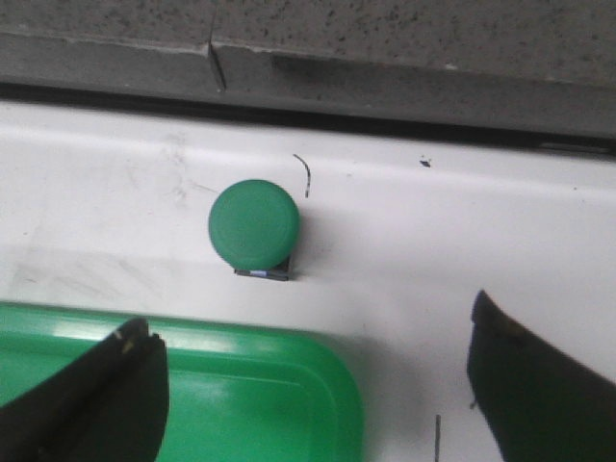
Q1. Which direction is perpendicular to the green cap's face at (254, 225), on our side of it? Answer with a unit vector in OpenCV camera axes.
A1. (0.00, -0.13, -0.99)

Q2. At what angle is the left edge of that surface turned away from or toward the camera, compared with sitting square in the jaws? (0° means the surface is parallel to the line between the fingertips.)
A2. 1 deg toward the camera

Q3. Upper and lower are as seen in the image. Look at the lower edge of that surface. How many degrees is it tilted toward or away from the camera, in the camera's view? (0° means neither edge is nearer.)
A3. 8 deg toward the camera

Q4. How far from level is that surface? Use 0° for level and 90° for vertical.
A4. 6 deg

